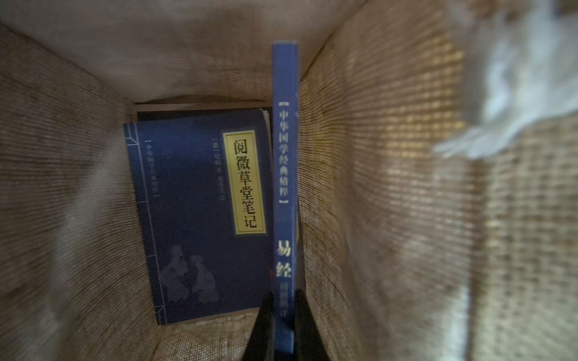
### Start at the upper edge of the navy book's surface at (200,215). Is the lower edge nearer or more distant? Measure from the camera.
more distant

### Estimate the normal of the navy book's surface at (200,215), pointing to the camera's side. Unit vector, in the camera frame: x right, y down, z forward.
x=0.15, y=0.13, z=-0.98

